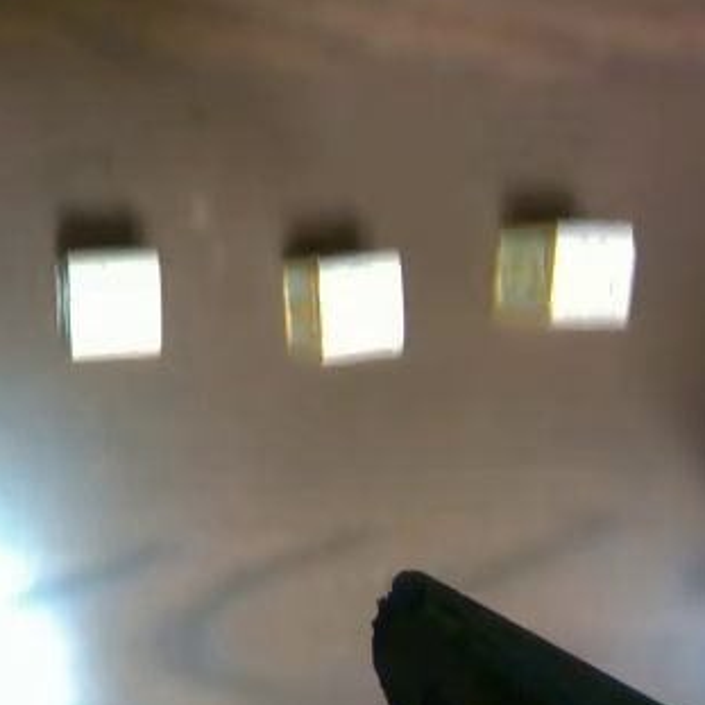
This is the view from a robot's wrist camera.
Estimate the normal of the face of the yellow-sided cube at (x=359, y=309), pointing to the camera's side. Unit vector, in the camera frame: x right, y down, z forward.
(0.50, 0.13, -0.86)
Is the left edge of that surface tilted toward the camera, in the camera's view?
Yes.
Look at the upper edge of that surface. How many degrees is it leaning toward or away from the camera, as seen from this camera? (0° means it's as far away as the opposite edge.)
Toward by 5°.
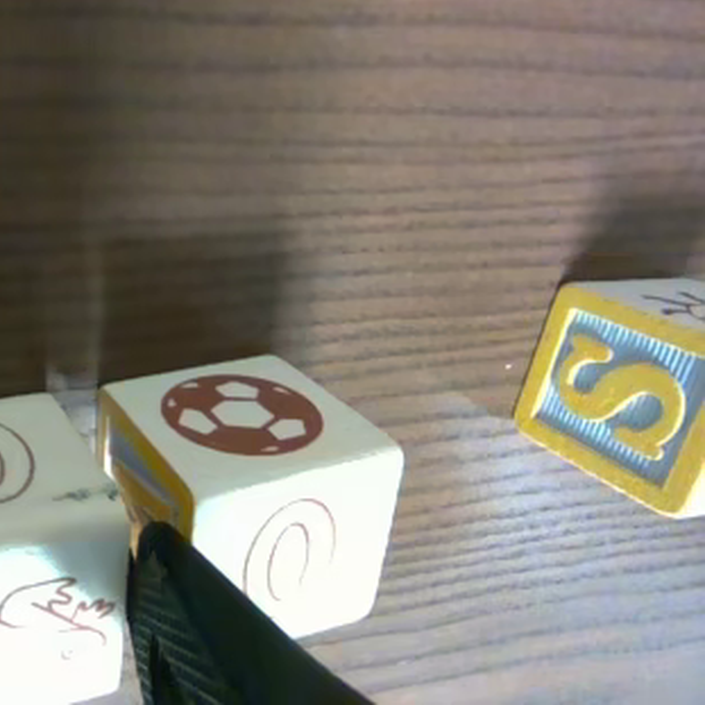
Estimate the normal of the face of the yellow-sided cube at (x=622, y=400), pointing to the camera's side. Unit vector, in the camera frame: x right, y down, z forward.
(-0.74, 0.11, -0.67)
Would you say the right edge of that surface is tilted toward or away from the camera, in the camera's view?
Toward.
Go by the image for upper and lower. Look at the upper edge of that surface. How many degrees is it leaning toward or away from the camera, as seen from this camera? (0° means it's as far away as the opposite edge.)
Toward by 10°.
